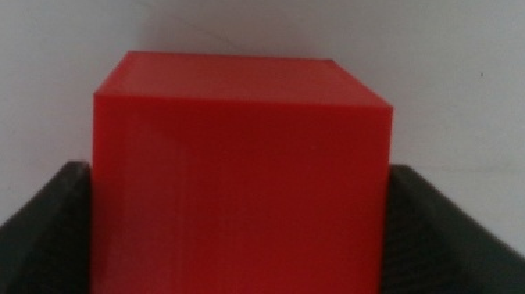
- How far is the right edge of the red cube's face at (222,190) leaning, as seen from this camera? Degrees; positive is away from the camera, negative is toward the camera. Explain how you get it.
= Normal (right, down, forward): x=0.11, y=0.26, z=-0.96
Result: 3
